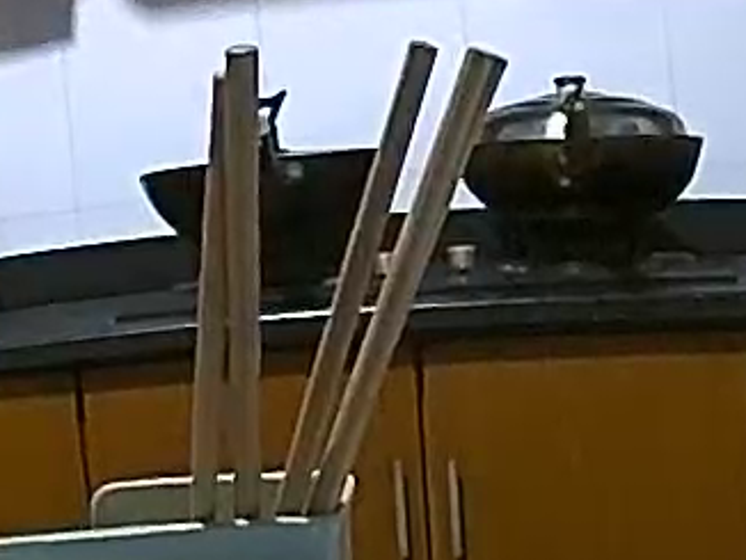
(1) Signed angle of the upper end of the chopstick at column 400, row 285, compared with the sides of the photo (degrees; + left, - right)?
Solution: -20
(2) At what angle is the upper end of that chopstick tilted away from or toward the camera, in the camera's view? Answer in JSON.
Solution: {"direction": "toward", "degrees": 5}
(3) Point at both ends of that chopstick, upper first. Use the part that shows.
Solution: column 487, row 52 and column 315, row 521
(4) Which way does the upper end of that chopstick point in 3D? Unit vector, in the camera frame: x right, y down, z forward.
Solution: (0.33, -0.94, -0.08)
